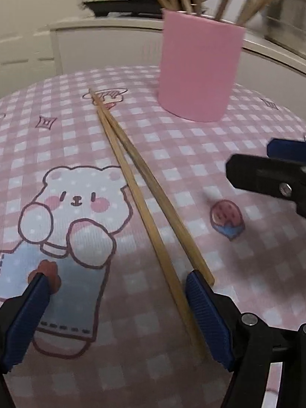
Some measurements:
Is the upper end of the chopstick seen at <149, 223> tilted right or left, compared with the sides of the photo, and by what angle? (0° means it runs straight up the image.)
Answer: Left by 23 deg
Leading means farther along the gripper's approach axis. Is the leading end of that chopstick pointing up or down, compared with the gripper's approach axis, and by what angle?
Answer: Up by 40 deg
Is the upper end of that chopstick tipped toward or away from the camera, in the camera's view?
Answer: Away from the camera
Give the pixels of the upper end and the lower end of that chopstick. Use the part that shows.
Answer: <89, 90> and <202, 359>
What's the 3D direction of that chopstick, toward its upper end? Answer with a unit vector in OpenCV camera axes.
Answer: [-0.35, -0.76, 0.54]
